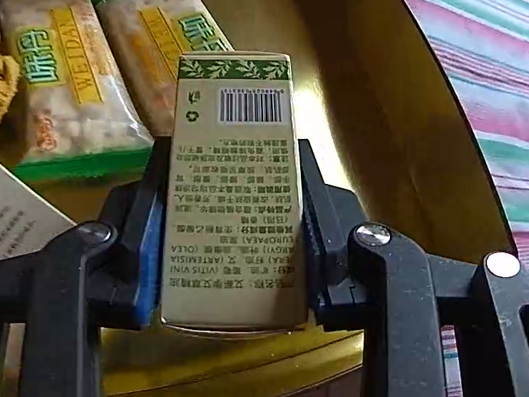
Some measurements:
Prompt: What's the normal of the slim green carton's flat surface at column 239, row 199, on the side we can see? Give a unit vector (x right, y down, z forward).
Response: [-0.01, -0.30, -0.95]

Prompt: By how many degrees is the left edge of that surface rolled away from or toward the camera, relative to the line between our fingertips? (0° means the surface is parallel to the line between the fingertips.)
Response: 6° away.

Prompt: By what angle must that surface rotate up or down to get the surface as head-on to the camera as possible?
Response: Turn it 18° down.

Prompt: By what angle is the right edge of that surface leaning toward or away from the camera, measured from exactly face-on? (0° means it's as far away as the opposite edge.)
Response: 4° toward.

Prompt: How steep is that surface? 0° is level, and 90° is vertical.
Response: 19°.

